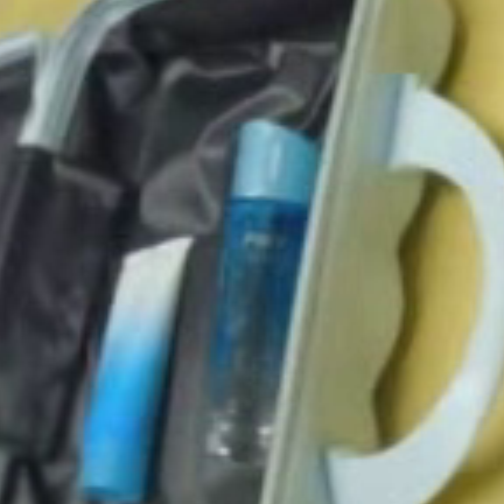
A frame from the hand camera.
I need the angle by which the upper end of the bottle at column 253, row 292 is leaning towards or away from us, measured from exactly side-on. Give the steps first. Ends: upper column 280, row 121; lower column 234, row 463
Axis, lower to upper (right, down, forward): (0.13, -0.99, 0.09)
Result: 3° away.
